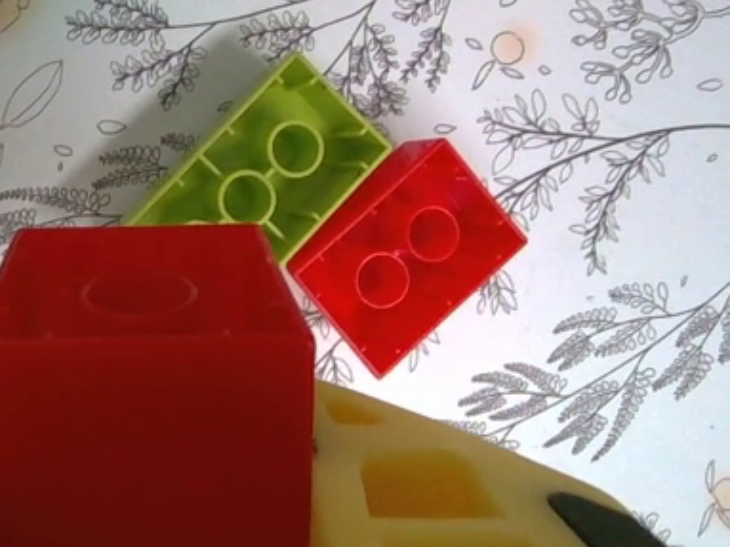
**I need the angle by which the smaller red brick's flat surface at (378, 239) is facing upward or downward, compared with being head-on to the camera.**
downward by 2°

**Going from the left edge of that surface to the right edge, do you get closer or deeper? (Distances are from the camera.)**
deeper

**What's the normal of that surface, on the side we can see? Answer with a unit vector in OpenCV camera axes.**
x=0.38, y=0.07, z=-0.92

